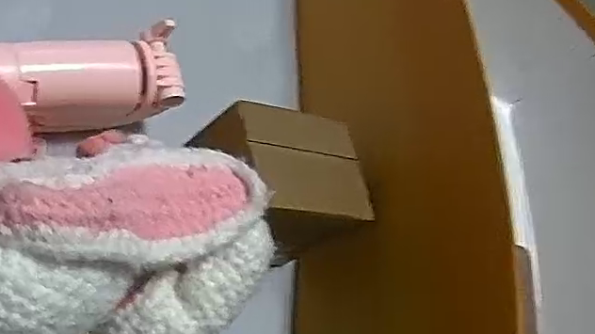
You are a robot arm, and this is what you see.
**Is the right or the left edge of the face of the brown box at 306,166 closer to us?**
The left edge.

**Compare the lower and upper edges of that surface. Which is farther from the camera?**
The upper edge.

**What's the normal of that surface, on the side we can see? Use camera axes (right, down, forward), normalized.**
x=0.64, y=-0.41, z=-0.65

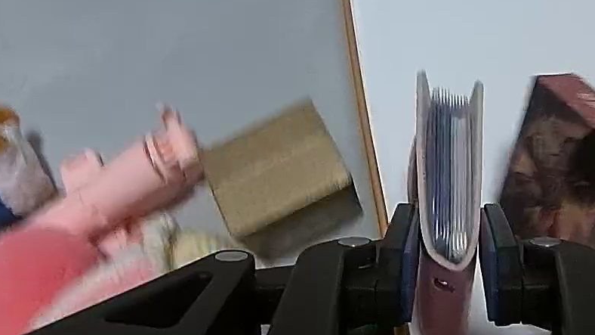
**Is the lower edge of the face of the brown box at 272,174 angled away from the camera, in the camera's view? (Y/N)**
N

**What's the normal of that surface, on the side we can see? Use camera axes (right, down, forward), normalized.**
x=-0.17, y=-0.31, z=-0.93

